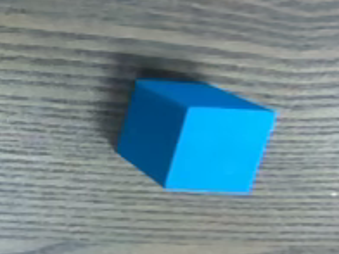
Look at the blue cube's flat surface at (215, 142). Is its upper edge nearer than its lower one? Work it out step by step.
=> Normal (right, down, forward): x=0.53, y=0.35, z=-0.77
Result: Yes
